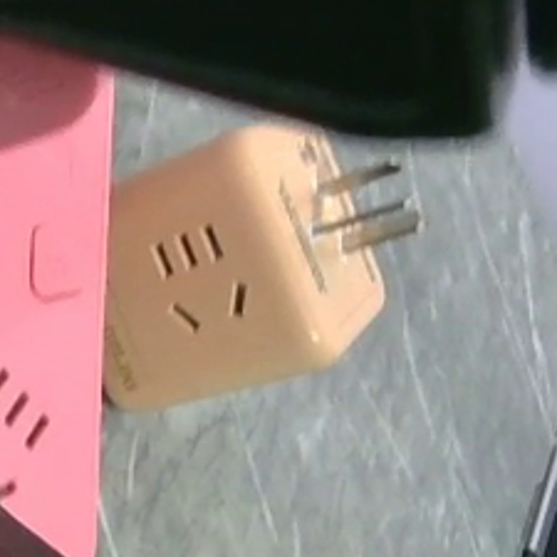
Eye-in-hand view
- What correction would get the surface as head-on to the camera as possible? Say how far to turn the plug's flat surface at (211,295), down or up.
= Turn it 17° up.
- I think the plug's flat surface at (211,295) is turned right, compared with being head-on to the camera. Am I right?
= Nope.
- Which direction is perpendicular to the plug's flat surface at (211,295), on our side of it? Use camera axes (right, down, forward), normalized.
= [-0.31, 0.26, -0.91]
